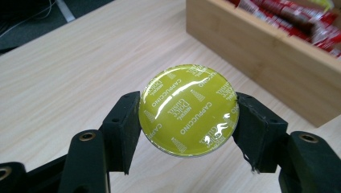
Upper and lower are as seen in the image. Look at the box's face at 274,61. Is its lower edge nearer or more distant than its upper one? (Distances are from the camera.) more distant
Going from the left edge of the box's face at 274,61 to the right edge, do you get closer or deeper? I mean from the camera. closer
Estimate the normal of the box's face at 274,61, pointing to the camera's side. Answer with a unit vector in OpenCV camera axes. (-0.79, 0.54, -0.27)
